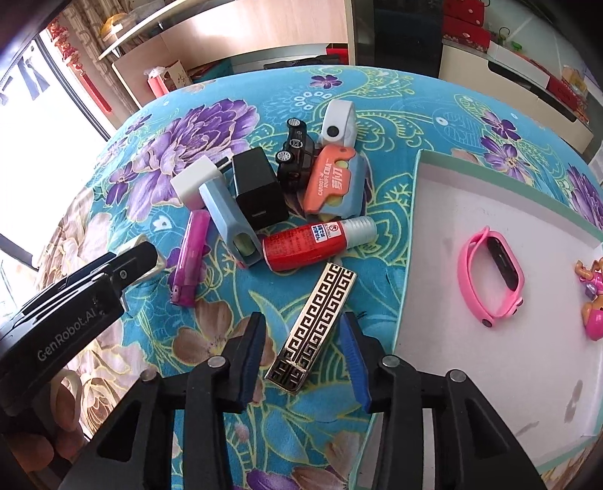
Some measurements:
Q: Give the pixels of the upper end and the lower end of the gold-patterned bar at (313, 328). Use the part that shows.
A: (342, 266) and (280, 388)
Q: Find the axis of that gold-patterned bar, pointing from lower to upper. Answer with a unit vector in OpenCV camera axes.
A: x=0.45, y=-0.82, z=0.34
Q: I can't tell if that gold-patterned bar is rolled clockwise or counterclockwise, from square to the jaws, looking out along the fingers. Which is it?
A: Clockwise.
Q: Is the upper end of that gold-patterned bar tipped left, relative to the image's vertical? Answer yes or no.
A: No.
